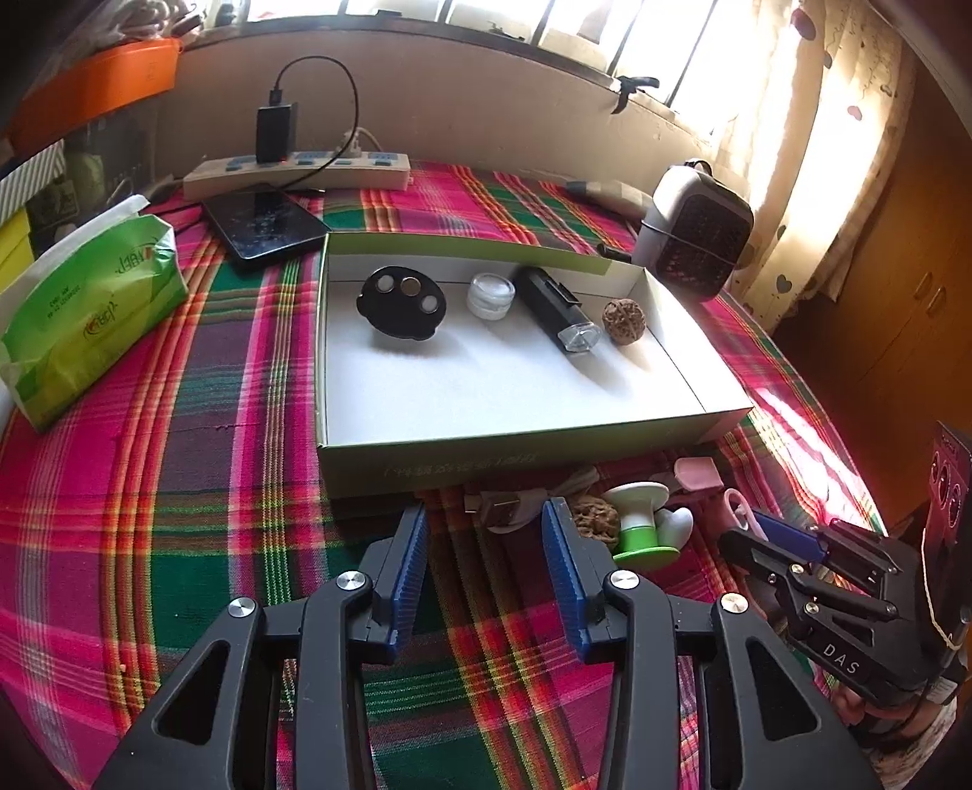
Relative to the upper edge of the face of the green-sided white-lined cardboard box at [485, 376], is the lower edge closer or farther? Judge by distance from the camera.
closer
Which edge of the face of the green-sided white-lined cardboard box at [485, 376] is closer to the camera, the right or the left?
the left edge
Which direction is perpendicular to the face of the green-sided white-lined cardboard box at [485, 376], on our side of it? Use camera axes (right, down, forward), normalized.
(0.27, -0.63, -0.73)
